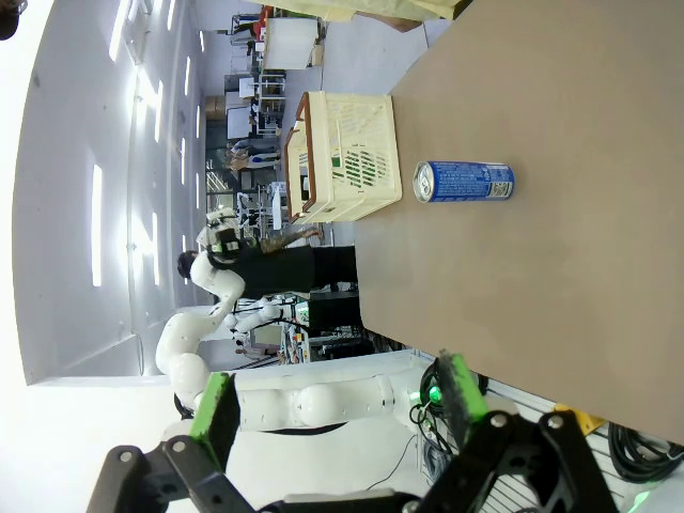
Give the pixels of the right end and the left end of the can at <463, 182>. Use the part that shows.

<513, 183> and <413, 181>

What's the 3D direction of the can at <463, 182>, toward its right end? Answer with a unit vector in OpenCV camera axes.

[0.99, -0.05, 0.15]

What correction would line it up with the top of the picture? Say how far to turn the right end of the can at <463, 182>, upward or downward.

turn it upward by 1 degree

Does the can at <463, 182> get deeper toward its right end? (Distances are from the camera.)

yes

